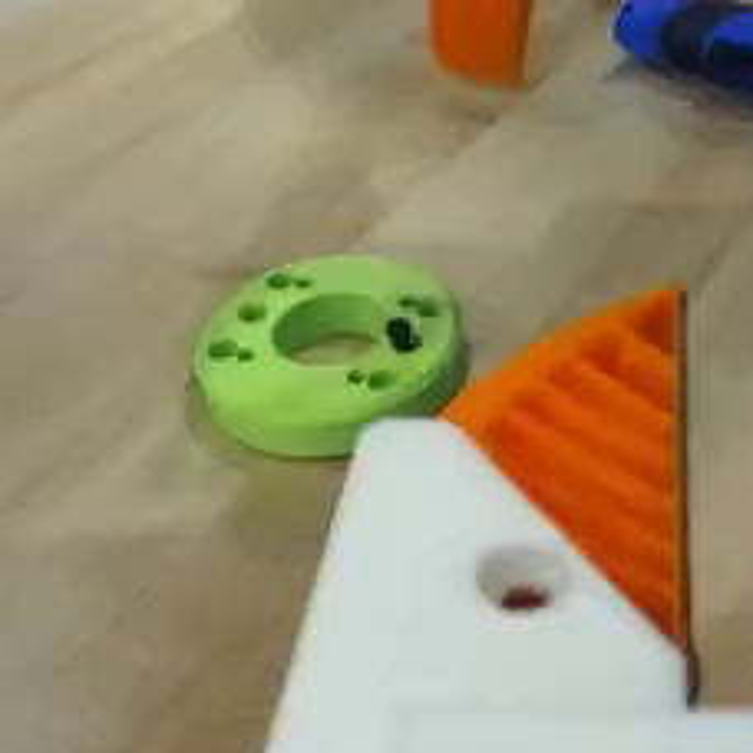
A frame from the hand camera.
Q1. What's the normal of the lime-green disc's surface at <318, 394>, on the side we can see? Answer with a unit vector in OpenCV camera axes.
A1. x=-0.14, y=-0.73, z=-0.66

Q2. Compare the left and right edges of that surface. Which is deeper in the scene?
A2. The left edge

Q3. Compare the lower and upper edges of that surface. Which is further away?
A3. The upper edge

